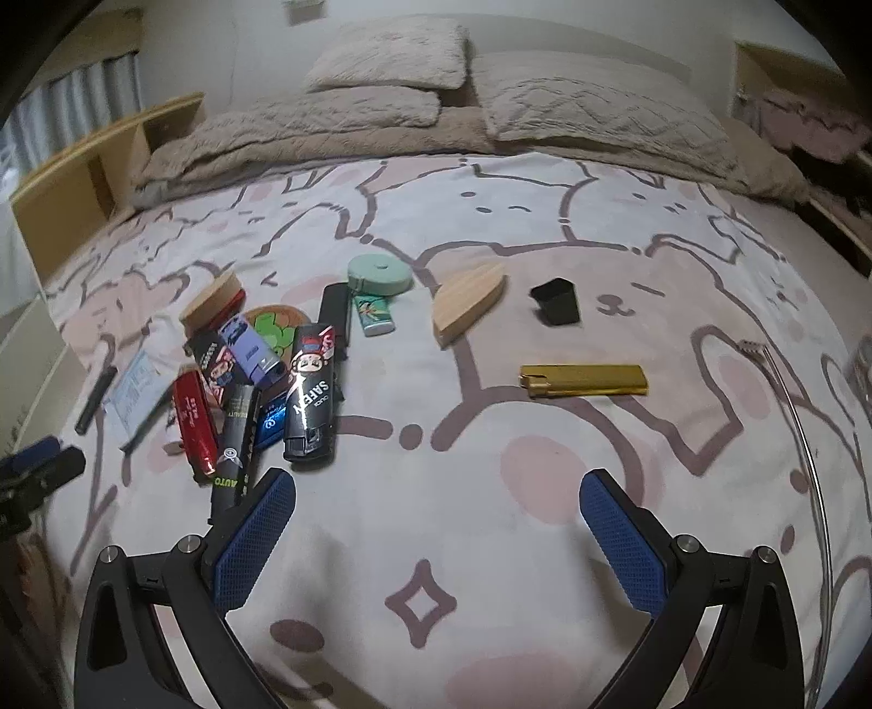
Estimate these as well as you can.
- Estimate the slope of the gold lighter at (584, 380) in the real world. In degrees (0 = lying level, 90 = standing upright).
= 0 degrees
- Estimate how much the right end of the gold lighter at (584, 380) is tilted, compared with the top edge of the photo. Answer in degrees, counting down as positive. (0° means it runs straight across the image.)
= 0
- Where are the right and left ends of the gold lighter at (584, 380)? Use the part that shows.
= (648, 380) and (520, 381)
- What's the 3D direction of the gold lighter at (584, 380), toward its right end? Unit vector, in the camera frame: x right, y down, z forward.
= x=1.00, y=0.00, z=-0.07
